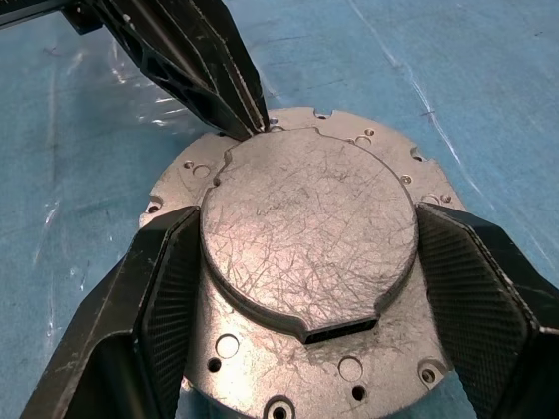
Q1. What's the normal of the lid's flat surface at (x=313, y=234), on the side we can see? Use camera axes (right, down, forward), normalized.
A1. [0.02, -0.55, -0.84]

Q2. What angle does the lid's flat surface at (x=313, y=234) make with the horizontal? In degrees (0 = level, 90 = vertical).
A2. 1°.

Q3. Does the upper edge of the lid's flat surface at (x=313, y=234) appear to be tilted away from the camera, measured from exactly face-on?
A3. Yes.

